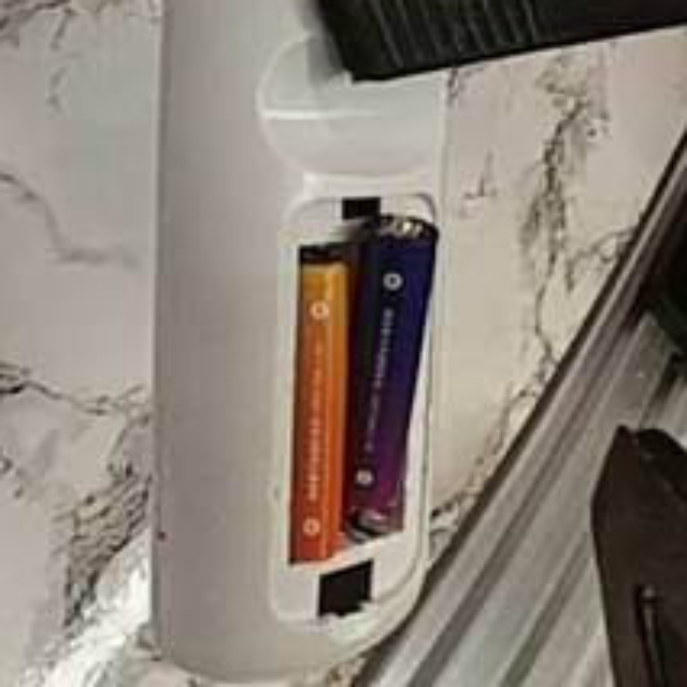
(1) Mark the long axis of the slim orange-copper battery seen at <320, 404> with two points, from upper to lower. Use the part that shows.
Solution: <326, 246> and <313, 563>
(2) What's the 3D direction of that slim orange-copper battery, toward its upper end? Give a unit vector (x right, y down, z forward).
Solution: x=0.03, y=-0.96, z=-0.26
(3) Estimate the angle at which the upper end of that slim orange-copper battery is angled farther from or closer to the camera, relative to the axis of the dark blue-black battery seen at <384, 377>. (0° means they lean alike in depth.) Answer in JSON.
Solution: {"direction": "none", "degrees": 0}
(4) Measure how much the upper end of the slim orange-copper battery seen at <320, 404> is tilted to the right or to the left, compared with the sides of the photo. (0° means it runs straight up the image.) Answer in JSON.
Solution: {"direction": "right", "degrees": 2}
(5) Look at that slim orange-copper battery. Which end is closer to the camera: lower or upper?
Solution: Upper
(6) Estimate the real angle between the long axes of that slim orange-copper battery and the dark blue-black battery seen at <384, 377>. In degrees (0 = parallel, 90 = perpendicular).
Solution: 3 degrees
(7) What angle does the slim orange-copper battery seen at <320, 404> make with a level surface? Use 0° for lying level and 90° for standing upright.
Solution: 27 degrees
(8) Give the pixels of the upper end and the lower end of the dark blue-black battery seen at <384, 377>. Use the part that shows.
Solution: <398, 216> and <368, 537>
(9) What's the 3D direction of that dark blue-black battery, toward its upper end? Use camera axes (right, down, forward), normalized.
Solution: x=0.07, y=-0.96, z=-0.26
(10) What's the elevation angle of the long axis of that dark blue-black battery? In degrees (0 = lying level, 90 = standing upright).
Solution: 28 degrees
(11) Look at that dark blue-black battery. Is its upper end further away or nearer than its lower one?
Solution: Nearer
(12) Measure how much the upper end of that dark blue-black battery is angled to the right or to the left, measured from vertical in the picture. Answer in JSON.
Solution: {"direction": "right", "degrees": 5}
